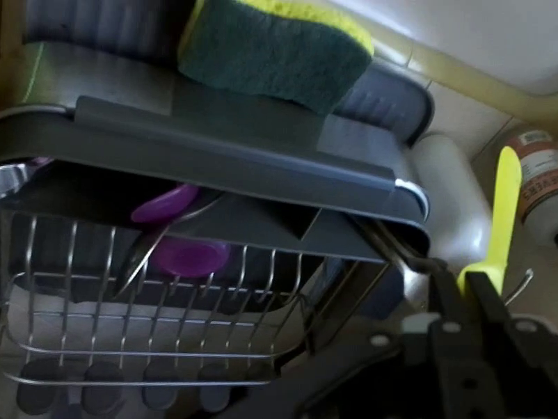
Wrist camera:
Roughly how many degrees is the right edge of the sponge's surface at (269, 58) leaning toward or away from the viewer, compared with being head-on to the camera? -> away by 2°
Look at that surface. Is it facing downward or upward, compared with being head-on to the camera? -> down
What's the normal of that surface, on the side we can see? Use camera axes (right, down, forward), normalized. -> [0.05, 0.85, -0.52]
